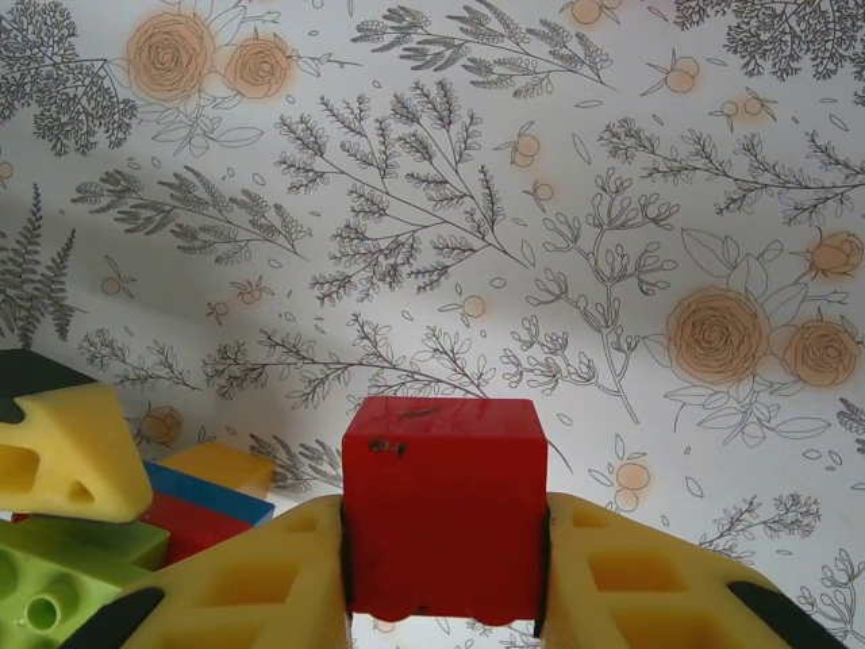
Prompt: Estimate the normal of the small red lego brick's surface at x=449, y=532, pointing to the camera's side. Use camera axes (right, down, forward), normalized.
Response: (-0.04, 0.15, -0.99)

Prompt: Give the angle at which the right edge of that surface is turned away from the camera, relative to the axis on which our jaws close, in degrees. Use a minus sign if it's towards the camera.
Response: -2

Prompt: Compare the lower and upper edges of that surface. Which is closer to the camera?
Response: upper

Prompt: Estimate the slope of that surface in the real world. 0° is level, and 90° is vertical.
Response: 9 deg

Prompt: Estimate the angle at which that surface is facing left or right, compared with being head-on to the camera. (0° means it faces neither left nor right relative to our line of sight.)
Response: left by 1 deg

